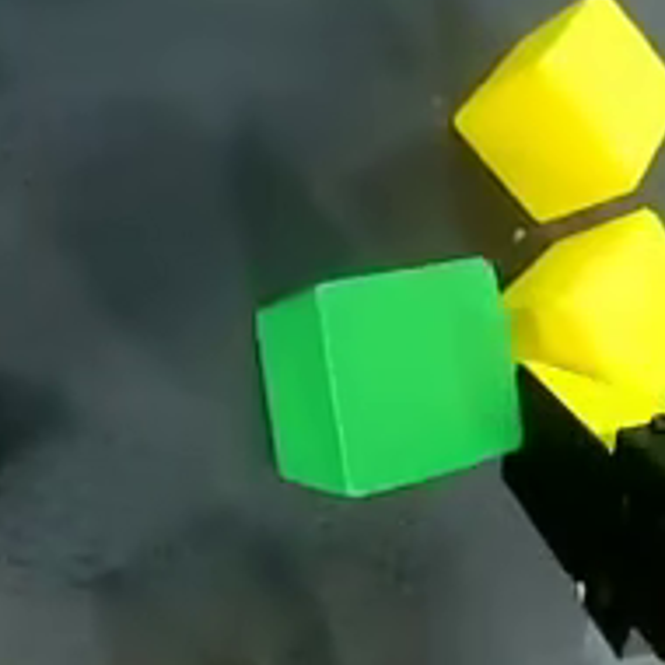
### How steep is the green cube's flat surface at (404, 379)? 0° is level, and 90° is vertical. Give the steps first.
Normal (right, down, forward): [0.40, -0.06, -0.92]
Up: [0.38, -0.08, -0.92]
Result: 2°

